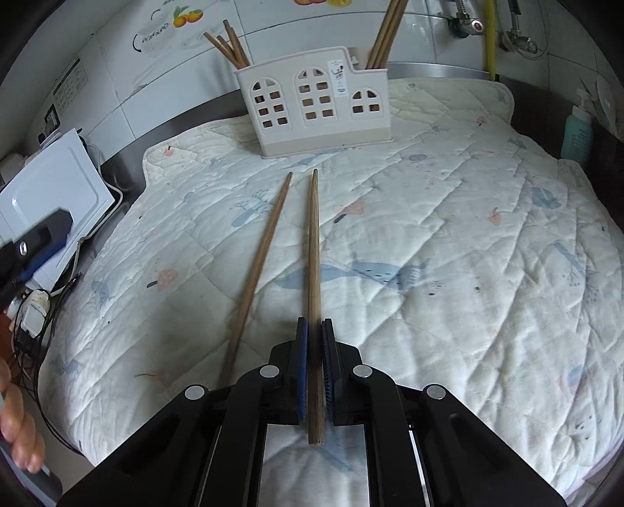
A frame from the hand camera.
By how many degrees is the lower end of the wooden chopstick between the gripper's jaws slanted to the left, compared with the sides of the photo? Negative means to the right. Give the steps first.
Ends: lower (x=315, y=444); upper (x=313, y=169)
Result: -1
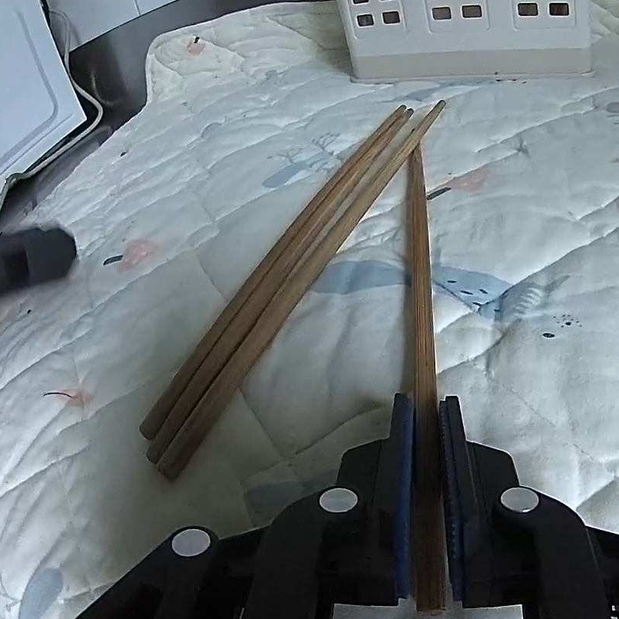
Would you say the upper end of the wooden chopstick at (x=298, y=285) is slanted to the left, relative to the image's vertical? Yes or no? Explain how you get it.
Ends: upper (x=445, y=103); lower (x=165, y=476)
Result: no
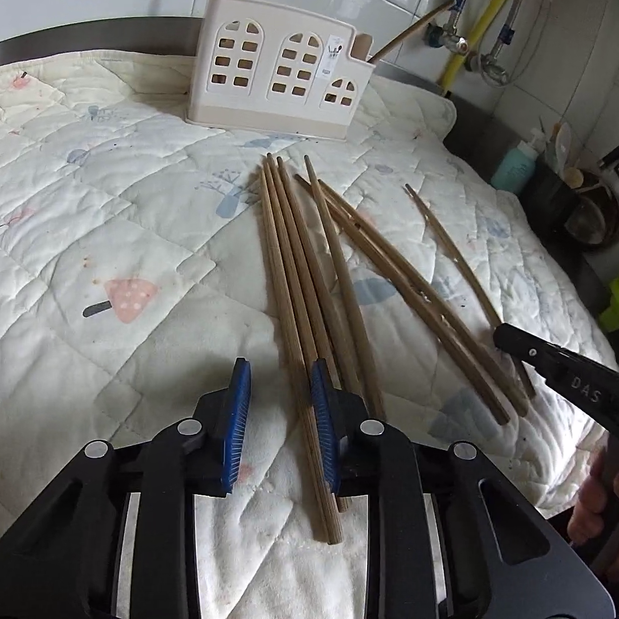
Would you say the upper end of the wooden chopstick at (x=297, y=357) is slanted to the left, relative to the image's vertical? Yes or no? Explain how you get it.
Ends: upper (x=263, y=166); lower (x=330, y=544)
Result: yes
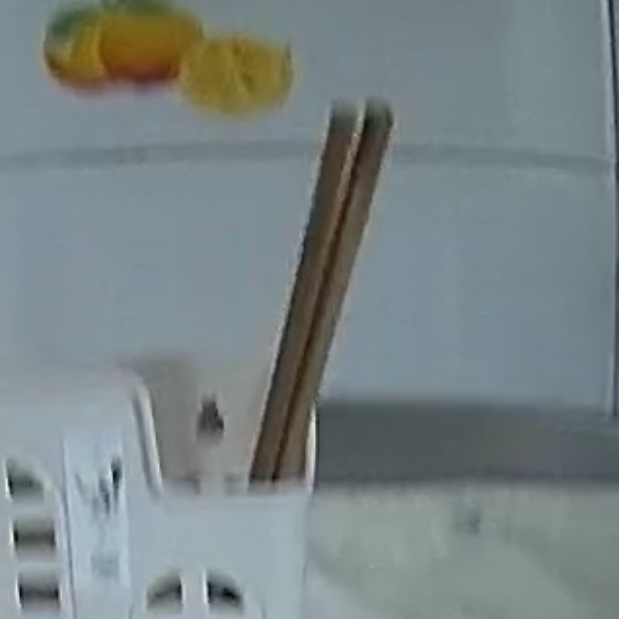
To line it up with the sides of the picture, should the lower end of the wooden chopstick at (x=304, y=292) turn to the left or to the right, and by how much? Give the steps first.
Ends: lower (x=257, y=482); upper (x=349, y=105)
Result: turn it 14 degrees to the right
